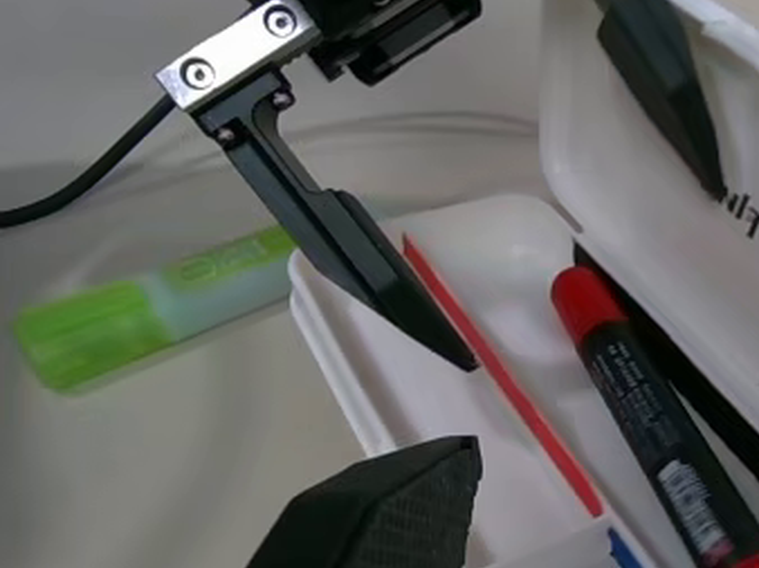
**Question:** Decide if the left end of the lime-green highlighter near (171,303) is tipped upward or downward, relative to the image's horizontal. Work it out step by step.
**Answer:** Ends: left (28,360); right (297,252)
Result: Down

